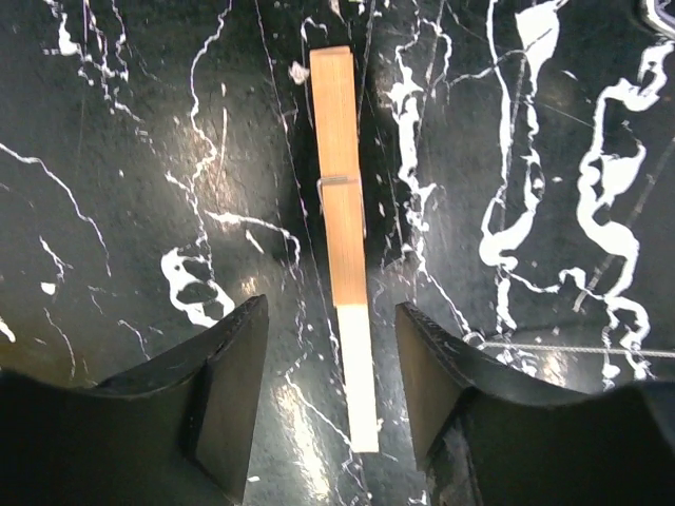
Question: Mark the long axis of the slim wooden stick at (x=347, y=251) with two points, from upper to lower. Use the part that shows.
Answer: (x=332, y=47) and (x=362, y=453)

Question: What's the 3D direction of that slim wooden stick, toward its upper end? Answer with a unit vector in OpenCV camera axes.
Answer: x=-0.08, y=-0.86, z=-0.50

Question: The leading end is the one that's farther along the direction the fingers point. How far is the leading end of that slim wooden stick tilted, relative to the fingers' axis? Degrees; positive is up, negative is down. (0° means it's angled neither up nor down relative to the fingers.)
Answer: 71

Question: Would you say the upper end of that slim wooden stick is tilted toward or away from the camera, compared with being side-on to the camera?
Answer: Toward

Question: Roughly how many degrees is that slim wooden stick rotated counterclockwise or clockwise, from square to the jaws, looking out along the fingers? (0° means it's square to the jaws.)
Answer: Counterclockwise by 5°

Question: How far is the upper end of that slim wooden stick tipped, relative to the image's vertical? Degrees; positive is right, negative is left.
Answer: -4

